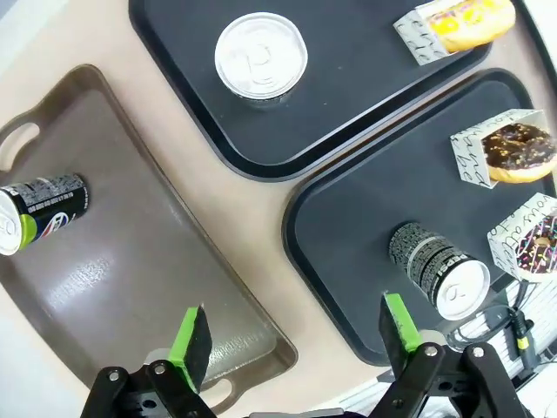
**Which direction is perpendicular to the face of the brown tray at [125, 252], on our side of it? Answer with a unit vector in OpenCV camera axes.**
[0.05, 0.24, -0.97]

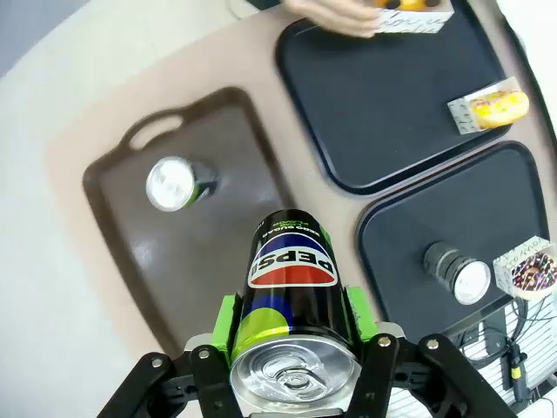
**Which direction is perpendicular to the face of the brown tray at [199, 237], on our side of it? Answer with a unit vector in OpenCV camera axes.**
[-0.05, 0.14, -0.99]

